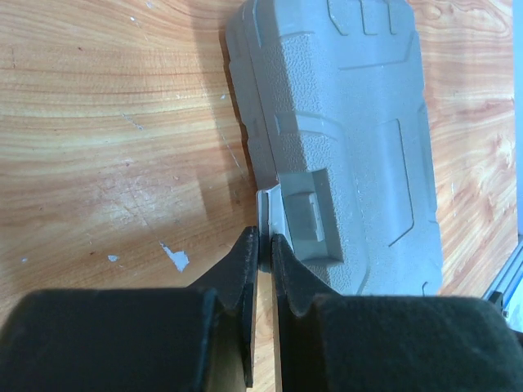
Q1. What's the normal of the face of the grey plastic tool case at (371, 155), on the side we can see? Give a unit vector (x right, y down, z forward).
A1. [0.61, 0.01, -0.79]

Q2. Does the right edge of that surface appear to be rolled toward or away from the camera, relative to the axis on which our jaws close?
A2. away

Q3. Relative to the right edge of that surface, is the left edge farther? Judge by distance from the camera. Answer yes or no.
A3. no

